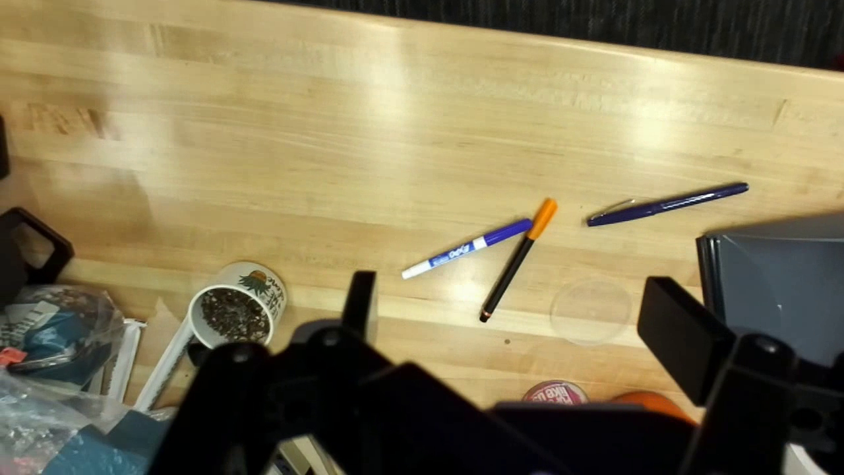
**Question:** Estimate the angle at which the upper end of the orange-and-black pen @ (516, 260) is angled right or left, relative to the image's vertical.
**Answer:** Right by 32°.

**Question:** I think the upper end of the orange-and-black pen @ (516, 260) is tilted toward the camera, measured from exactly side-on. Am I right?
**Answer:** Yes.

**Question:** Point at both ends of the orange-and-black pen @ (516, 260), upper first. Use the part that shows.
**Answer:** (554, 200) and (479, 320)

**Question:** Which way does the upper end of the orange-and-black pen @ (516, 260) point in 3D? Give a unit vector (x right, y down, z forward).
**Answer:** x=0.43, y=-0.83, z=-0.36

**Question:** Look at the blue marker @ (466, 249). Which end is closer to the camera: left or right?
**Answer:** Right.

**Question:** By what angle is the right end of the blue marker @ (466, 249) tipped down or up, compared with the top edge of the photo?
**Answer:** Up by 23°.

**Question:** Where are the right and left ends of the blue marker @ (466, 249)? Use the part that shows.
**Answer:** (531, 221) and (402, 275)

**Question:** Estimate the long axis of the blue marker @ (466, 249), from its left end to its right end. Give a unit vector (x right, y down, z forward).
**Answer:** x=0.89, y=-0.39, z=-0.24

